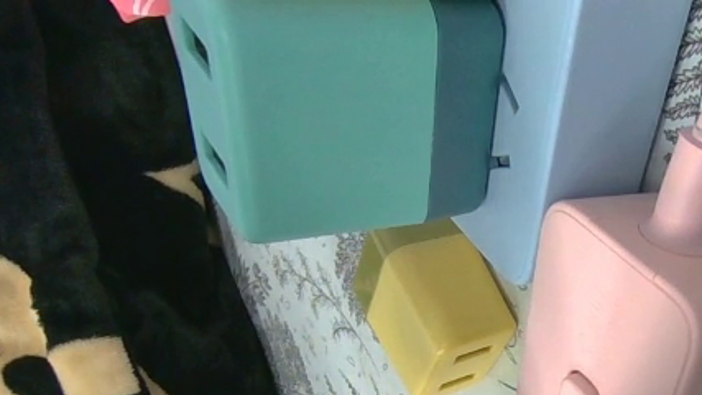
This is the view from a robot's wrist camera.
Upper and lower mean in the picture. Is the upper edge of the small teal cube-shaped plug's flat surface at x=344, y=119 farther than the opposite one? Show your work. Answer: Normal (right, down, forward): [0.37, 0.46, -0.81]
Result: nope
